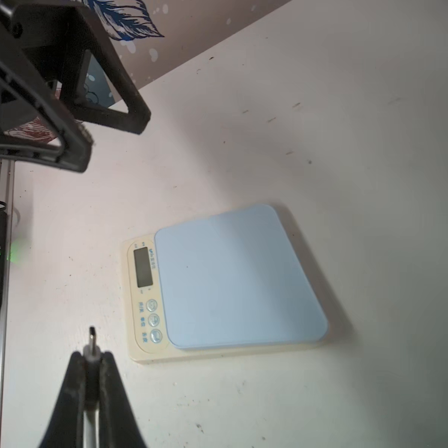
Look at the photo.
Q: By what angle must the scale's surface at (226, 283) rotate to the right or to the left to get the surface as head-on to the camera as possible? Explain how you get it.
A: Normal (right, down, forward): (-0.07, -0.51, -0.86)
Result: Turn it to the right by 3 degrees
